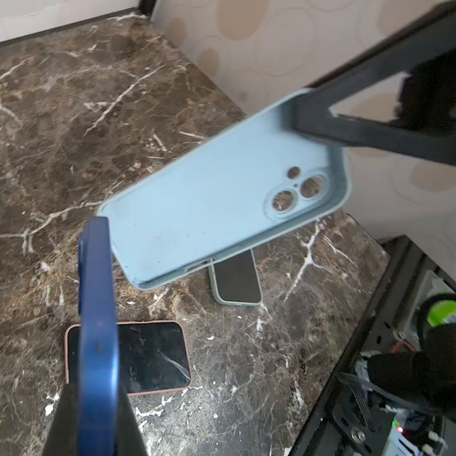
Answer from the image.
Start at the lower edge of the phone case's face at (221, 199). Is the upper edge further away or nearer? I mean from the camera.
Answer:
nearer
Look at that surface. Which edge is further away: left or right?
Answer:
the right edge
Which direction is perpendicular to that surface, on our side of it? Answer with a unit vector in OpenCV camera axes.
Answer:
(0.29, 0.39, -0.87)
